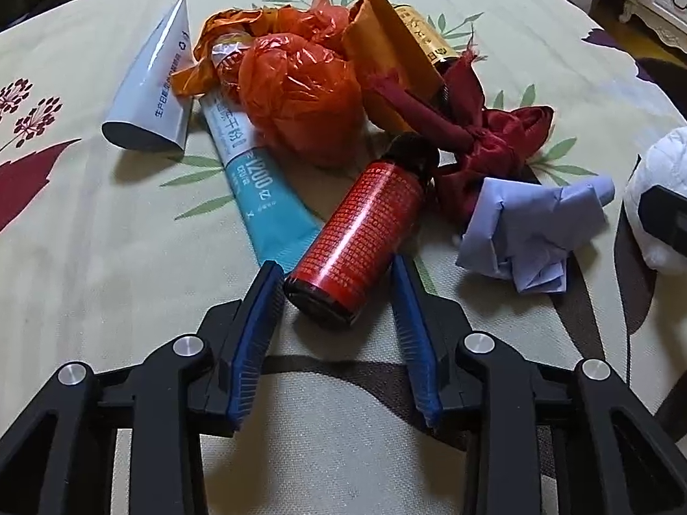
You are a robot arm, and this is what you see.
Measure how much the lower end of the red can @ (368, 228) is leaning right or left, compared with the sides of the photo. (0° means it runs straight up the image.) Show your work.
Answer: Ends: lower (310, 318); upper (423, 136)
Result: left by 32°
